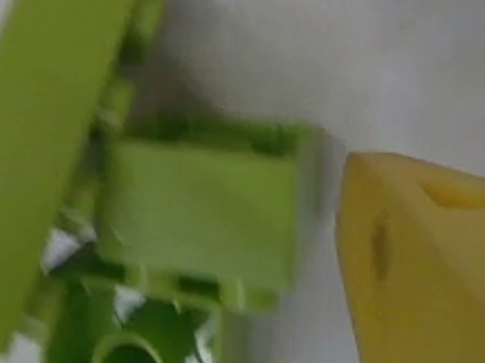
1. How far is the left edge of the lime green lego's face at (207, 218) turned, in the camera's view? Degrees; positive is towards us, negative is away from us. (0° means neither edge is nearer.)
-14
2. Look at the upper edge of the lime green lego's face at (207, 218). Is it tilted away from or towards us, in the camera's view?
Towards us.
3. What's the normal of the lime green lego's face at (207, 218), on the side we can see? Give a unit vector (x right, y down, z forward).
x=-0.20, y=0.21, z=-0.96
